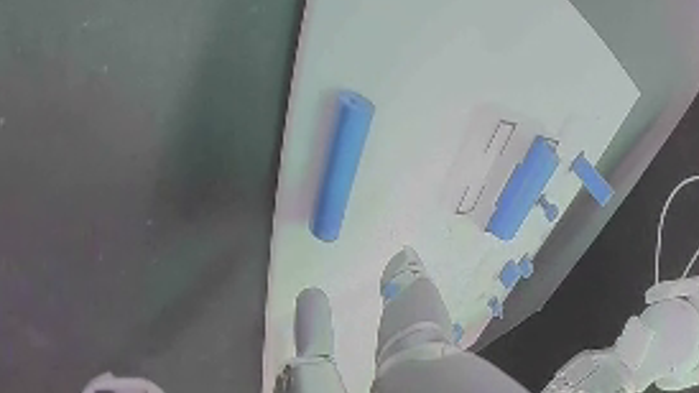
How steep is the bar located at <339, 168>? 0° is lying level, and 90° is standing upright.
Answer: 1 degree
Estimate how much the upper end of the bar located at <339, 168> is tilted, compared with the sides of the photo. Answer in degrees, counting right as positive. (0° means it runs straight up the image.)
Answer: 14
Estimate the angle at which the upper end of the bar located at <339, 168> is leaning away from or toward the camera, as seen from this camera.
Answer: toward by 27 degrees
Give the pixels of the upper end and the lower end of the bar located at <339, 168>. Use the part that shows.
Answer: <359, 94> and <322, 240>
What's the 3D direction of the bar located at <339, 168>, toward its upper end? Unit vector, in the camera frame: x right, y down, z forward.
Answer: (0.28, -0.82, -0.49)
